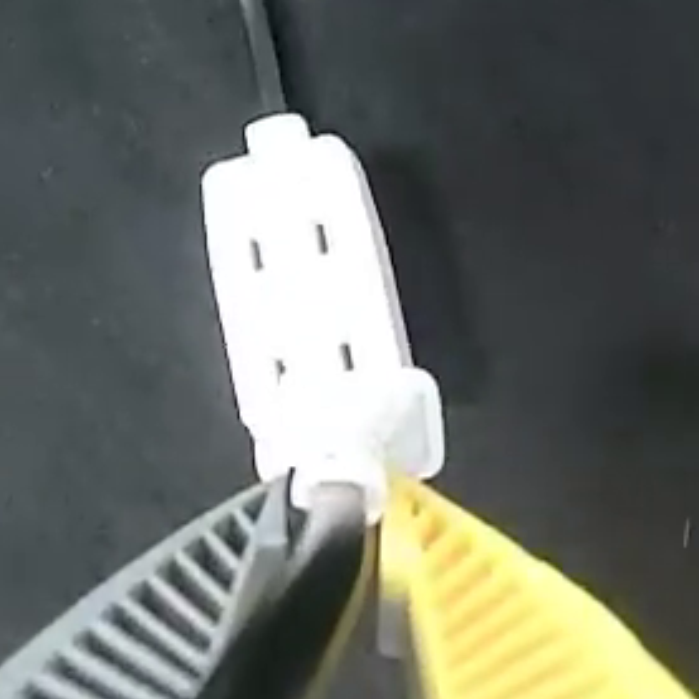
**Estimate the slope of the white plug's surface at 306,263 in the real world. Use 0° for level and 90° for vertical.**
13 degrees

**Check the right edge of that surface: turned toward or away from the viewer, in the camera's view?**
toward

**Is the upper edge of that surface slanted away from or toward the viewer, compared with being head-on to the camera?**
away

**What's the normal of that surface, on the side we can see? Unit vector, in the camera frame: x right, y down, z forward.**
(-0.23, -0.27, -0.93)

